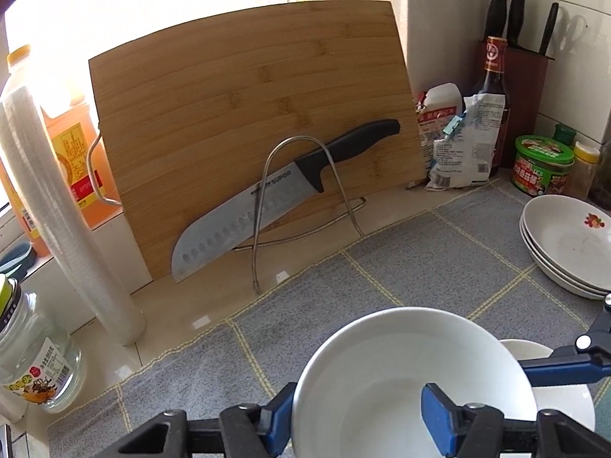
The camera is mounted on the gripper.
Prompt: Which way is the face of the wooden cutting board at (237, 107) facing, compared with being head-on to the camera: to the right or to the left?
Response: Right.

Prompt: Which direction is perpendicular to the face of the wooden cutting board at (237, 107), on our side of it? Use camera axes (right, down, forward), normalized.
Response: [0.35, 0.15, -0.92]

